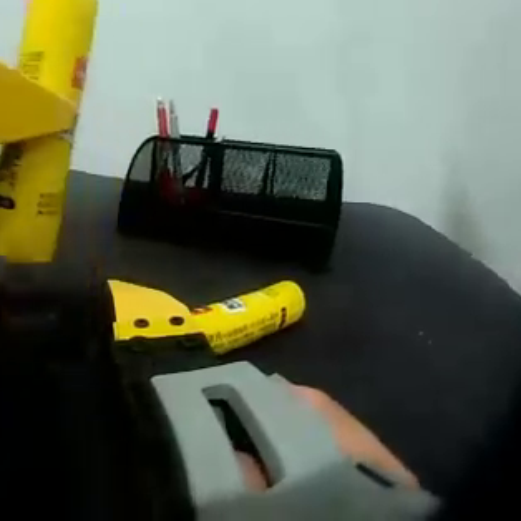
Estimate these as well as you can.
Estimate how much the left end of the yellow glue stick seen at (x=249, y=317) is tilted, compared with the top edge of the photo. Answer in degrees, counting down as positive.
18
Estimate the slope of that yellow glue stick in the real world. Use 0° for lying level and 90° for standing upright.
2°
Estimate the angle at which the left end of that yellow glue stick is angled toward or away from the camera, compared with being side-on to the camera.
toward by 47°
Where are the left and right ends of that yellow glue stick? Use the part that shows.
(x=194, y=332) and (x=304, y=297)
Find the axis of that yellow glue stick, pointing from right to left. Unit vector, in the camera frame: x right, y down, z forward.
(-0.66, 0.10, -0.75)
